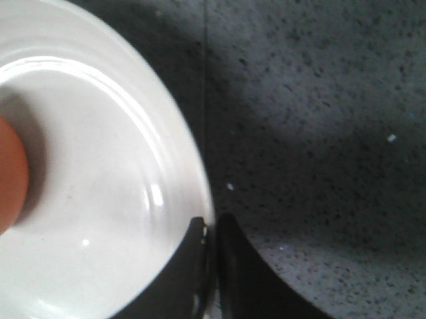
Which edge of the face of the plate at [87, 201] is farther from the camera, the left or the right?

the left edge

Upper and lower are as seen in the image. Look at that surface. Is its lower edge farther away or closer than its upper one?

farther away

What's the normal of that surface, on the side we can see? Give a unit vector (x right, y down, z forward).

(-0.24, 0.13, -0.96)

